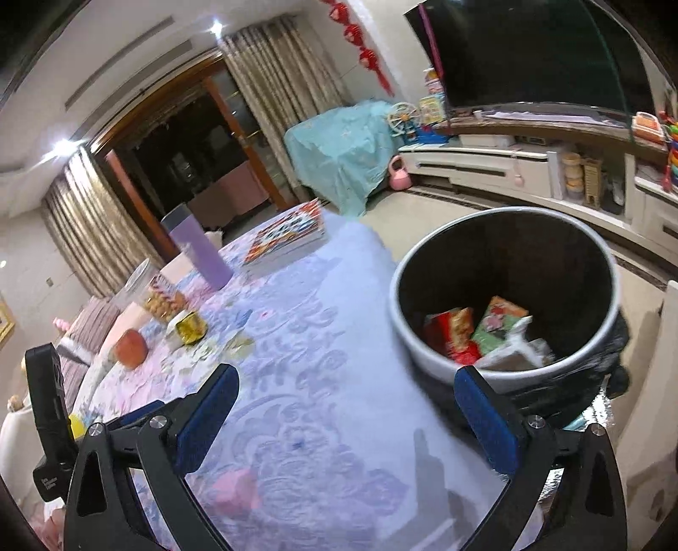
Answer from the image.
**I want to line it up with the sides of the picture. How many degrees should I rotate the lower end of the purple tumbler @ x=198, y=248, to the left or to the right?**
Turn it 37 degrees to the left

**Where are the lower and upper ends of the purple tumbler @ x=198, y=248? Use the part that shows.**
x=226, y=284 and x=171, y=210

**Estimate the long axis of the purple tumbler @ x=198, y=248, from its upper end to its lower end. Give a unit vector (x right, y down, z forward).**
x=0.44, y=0.75, z=0.48

